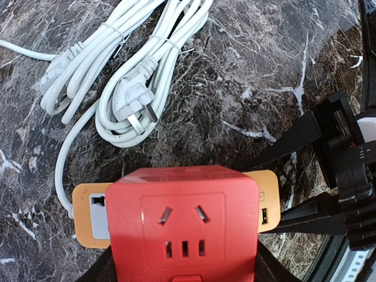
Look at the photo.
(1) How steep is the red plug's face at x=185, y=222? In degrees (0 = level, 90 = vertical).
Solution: 5 deg
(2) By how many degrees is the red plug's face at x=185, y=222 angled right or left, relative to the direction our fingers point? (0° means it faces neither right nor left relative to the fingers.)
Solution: right by 3 deg
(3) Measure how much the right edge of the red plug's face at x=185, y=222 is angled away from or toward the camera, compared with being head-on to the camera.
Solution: away from the camera by 3 deg
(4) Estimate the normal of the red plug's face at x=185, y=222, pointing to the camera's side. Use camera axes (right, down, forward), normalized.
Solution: [0.06, -0.04, -1.00]
